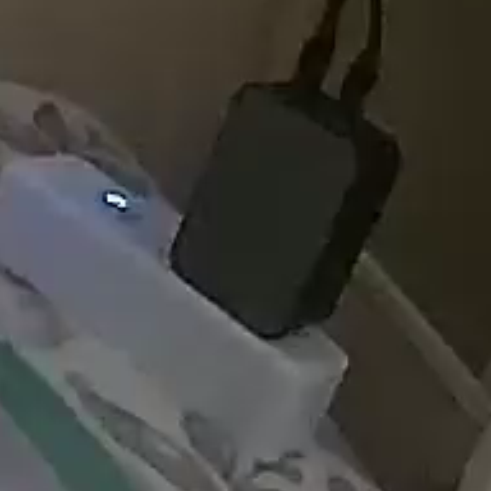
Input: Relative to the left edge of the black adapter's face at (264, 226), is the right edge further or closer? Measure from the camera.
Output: Closer
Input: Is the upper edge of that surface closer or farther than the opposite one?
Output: Closer
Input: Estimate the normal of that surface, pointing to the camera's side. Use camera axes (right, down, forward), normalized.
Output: [-0.39, 0.14, -0.91]
